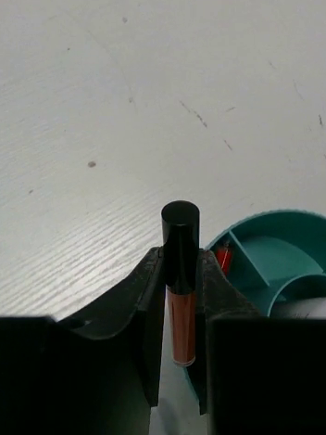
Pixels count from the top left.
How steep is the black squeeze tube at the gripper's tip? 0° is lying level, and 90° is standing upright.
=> 51°
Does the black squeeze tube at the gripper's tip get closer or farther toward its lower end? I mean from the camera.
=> farther
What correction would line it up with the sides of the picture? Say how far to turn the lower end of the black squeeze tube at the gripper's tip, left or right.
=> turn it left by 1°
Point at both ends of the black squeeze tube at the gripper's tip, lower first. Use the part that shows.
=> (183, 365) and (180, 200)
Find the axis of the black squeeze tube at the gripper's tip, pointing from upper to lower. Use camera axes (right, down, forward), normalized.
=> (0.04, 0.80, 0.59)
